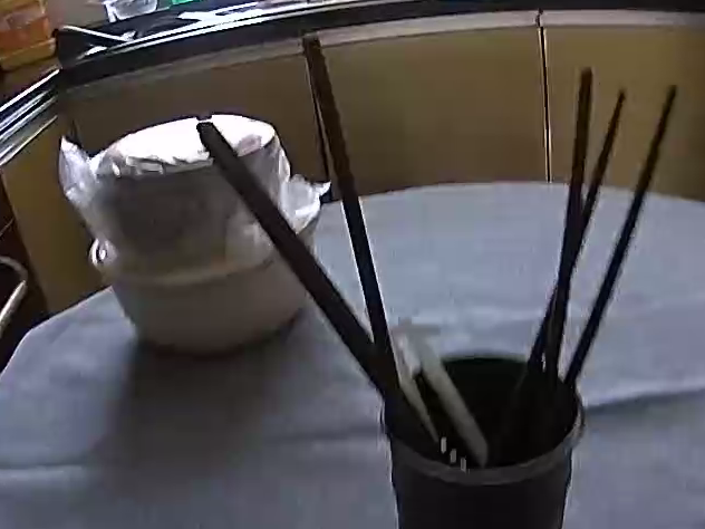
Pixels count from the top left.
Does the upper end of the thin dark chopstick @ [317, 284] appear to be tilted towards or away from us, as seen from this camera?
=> Towards us.
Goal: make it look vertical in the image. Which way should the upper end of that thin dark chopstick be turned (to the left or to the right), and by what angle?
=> Turn it 35° to the right.
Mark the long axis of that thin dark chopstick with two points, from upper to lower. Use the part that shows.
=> [199, 122] and [431, 450]
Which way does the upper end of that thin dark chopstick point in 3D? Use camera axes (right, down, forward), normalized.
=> x=-0.55, y=-0.81, z=-0.17
